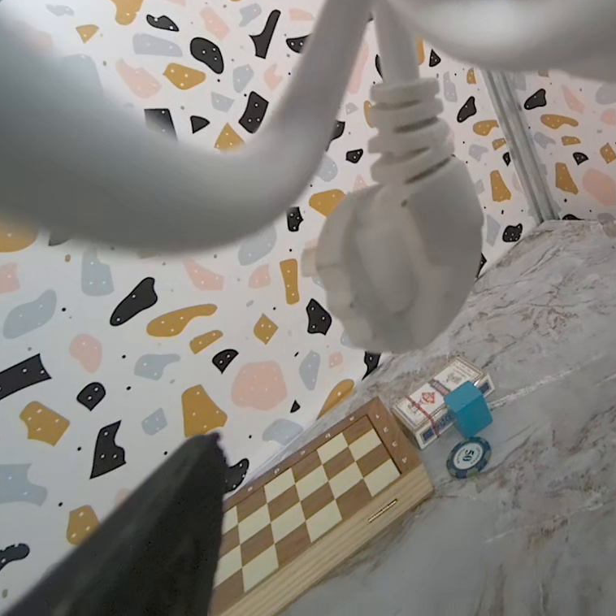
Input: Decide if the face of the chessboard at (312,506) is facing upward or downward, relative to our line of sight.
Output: Up
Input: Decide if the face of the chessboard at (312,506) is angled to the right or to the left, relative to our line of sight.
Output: Left
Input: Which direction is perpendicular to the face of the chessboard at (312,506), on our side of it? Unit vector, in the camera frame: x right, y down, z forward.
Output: (-0.42, -0.84, -0.35)
